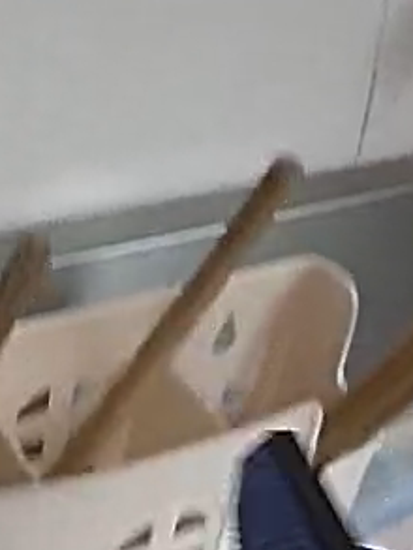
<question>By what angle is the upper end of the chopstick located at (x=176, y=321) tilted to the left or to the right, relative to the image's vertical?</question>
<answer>36 degrees right</answer>
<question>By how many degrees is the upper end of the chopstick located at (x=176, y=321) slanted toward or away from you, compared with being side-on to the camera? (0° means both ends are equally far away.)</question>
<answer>20 degrees toward</answer>
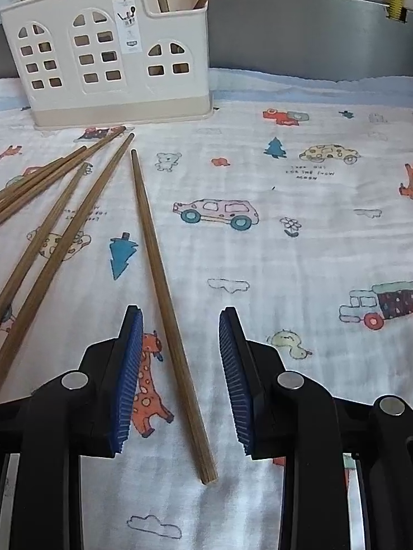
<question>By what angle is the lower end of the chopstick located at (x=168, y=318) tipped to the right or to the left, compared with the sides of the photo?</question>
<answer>13 degrees right</answer>
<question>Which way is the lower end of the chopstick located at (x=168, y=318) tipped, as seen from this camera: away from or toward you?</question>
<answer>toward</answer>
